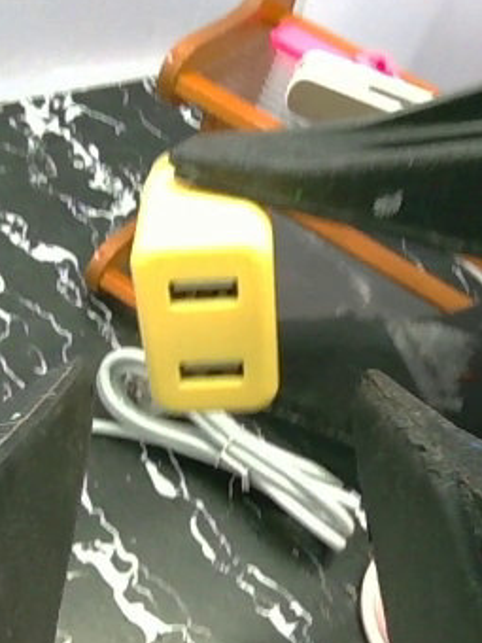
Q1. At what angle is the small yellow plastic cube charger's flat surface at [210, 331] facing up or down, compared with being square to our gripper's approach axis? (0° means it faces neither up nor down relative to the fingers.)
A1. 20 deg up

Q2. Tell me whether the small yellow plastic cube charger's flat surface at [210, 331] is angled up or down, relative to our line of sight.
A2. down

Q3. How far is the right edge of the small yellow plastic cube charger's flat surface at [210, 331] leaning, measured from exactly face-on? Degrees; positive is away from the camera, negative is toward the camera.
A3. -5

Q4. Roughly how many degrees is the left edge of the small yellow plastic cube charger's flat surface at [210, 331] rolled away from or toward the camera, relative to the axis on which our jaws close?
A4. 2 deg away

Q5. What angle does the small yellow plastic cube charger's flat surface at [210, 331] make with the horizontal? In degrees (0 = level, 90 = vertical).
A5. 74 deg

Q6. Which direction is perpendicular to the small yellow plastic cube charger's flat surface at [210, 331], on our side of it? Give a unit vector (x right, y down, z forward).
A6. [-0.04, 0.52, -0.85]

